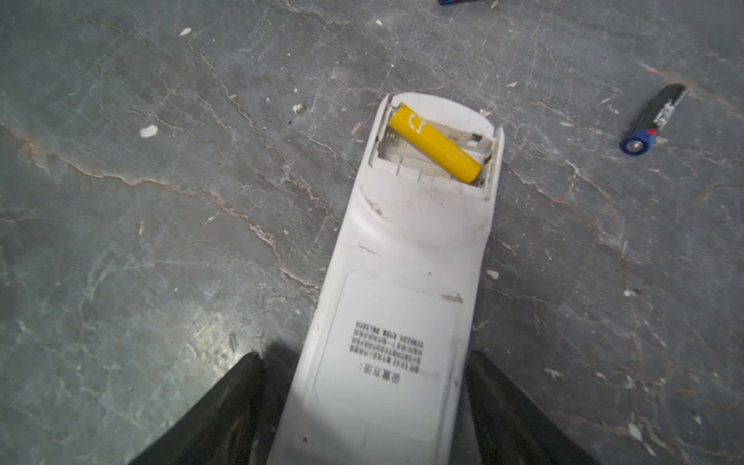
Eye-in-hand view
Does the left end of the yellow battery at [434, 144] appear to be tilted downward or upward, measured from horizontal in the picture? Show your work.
Ends: left [394, 111]; right [475, 178]
Result: Up.
